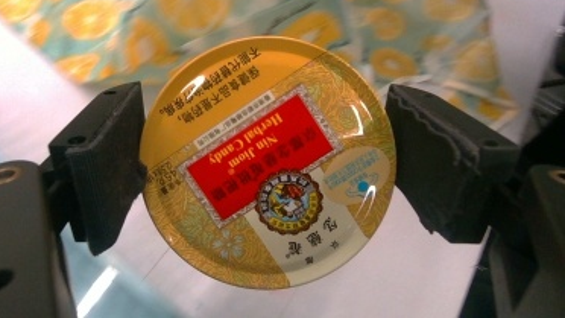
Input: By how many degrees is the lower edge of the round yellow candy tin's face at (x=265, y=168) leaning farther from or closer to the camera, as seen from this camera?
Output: 7 deg farther
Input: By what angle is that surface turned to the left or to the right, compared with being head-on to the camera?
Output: 3 deg right
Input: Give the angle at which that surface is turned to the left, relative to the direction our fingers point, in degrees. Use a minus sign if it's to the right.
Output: 1
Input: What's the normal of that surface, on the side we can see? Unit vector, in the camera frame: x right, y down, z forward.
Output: [0.10, 0.10, -0.99]
